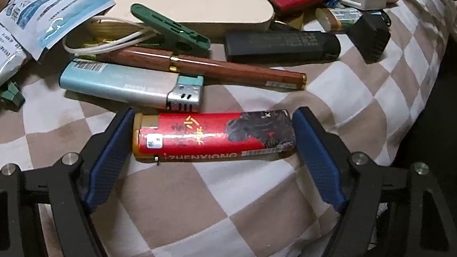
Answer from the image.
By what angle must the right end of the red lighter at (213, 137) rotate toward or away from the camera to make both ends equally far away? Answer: Turn it 4° toward the camera
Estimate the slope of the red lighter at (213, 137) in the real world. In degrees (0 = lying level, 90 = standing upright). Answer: 5°
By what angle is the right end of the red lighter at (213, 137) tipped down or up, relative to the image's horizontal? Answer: 3° up
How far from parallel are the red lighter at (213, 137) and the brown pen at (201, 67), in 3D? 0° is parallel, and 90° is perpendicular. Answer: 11°
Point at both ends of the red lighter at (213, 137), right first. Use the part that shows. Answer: (294, 129) and (132, 138)
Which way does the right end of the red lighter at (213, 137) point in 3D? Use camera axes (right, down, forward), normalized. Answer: x=0.99, y=-0.06, z=0.12
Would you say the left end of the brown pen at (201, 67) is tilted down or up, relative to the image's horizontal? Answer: Up
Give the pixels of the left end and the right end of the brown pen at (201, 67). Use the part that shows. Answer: (96, 49) and (306, 83)
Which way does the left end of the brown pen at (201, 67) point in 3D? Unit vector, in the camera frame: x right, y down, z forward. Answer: x=-0.98, y=-0.14, z=-0.13
